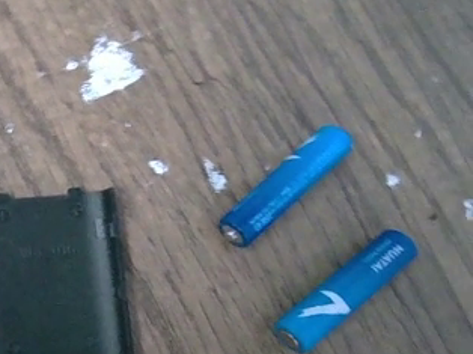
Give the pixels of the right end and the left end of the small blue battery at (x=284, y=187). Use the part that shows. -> (x=345, y=131) and (x=227, y=238)
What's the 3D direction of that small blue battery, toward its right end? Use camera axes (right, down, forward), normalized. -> x=0.64, y=-0.61, z=0.47
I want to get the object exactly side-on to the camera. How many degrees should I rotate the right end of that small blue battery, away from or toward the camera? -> Turn it 31° toward the camera
